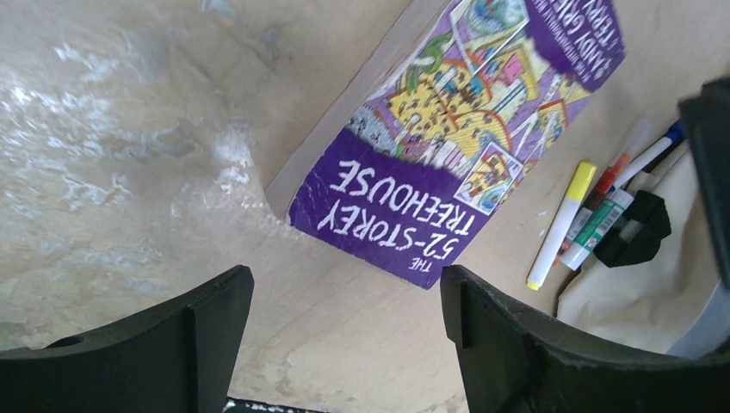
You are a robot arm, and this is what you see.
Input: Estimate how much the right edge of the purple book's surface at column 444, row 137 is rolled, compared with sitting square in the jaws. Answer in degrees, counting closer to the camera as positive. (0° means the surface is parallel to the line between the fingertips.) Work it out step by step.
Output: Normal (right, down, forward): x=0.43, y=0.48, z=-0.77
Line between the fingertips: x=1.00, y=0.01, z=-0.01
Result: -26
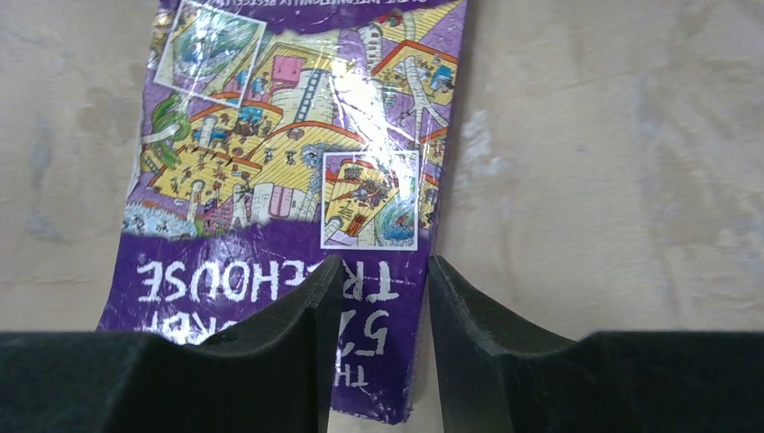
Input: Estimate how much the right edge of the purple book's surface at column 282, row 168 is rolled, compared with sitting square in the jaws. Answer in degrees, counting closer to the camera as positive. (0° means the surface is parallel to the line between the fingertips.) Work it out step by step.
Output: Normal (right, down, forward): x=-0.17, y=-0.12, z=-0.98
Line between the fingertips: x=1.00, y=0.00, z=-0.02
Result: 9
